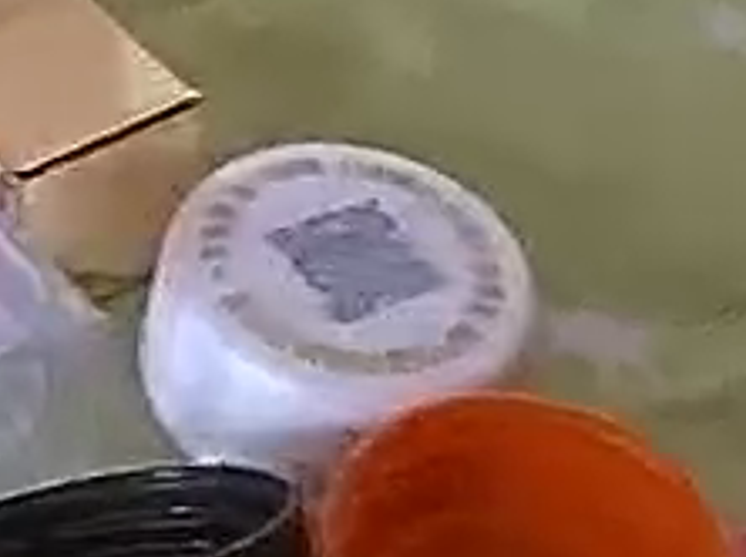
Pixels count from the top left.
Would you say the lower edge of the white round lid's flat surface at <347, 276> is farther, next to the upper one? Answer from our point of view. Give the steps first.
Normal (right, down, forward): [0.19, -0.70, -0.69]
Result: no

